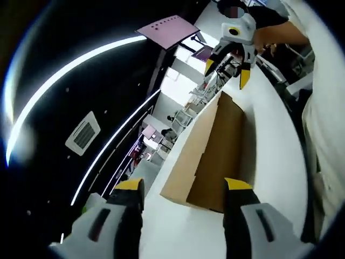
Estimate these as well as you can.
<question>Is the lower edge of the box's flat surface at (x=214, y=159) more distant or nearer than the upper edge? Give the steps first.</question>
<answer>Normal (right, down, forward): (0.36, -0.44, -0.82)
Result: Nearer.</answer>
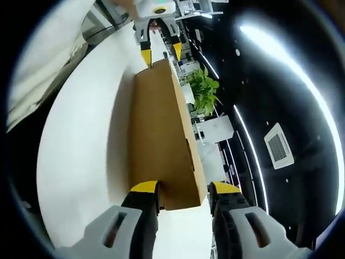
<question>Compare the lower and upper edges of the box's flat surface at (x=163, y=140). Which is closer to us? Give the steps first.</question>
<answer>Normal (right, down, forward): (-0.40, -0.40, -0.83)
Result: The lower edge.</answer>
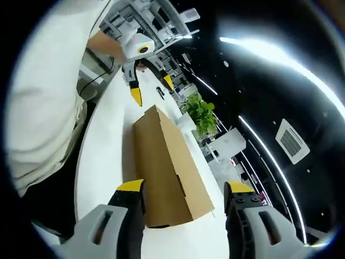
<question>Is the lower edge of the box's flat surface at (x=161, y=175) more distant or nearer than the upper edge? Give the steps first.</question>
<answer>Normal (right, down, forward): (-0.55, -0.48, -0.69)
Result: Nearer.</answer>
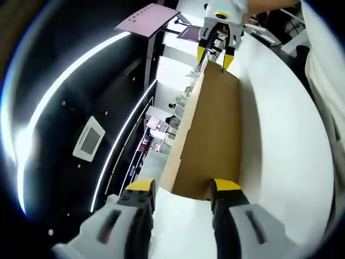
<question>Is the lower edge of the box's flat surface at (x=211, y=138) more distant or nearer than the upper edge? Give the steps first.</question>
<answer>Normal (right, down, forward): (0.25, -0.39, -0.88)
Result: Nearer.</answer>
